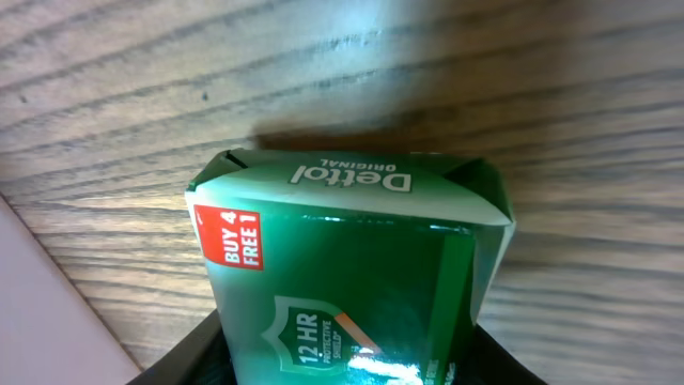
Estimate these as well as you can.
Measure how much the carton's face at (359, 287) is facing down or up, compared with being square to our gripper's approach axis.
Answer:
1 degree down
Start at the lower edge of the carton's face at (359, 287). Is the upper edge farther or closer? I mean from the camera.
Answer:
Closer
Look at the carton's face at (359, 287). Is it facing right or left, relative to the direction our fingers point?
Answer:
Left
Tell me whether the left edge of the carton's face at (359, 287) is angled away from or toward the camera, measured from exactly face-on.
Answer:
Away
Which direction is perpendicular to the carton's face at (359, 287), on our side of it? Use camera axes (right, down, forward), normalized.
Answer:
(-0.15, 0.43, -0.89)
